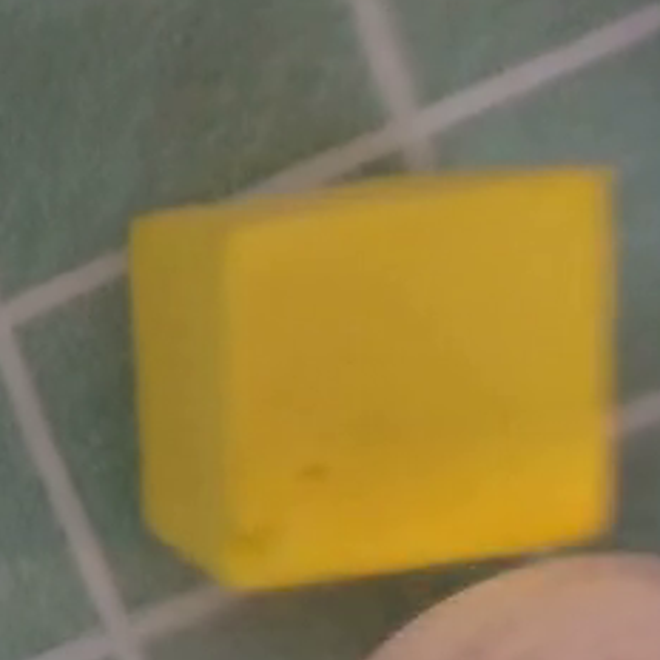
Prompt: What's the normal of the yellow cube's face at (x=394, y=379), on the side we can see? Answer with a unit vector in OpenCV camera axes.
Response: [0.30, 0.06, -0.95]

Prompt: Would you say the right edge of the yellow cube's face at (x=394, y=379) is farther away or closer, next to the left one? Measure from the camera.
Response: Farther away

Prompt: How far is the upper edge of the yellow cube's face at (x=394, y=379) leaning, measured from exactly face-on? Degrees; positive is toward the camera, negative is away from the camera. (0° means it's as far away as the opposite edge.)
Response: 5

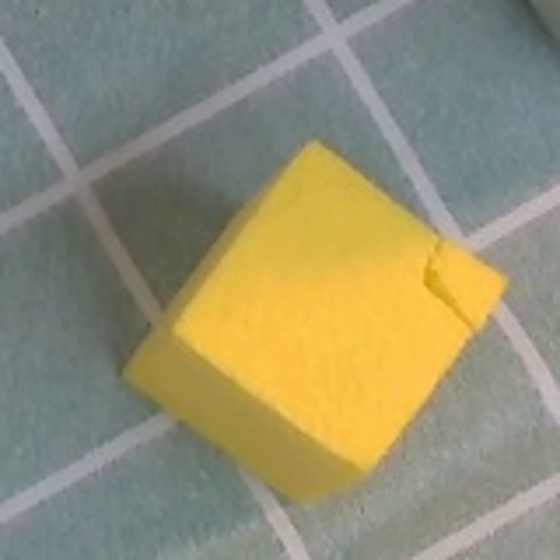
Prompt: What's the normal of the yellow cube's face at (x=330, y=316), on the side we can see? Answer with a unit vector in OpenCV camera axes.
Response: [0.26, -0.22, -0.94]

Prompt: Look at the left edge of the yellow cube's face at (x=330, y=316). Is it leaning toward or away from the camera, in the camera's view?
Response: Toward

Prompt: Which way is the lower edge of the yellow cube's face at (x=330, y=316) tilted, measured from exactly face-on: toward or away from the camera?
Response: Toward

